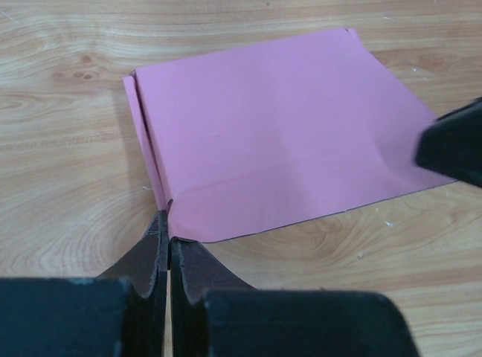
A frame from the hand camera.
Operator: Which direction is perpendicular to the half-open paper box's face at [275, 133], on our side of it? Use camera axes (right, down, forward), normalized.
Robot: [0.15, -0.49, -0.86]
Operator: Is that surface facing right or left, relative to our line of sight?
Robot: Right.
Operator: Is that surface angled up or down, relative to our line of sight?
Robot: Up.
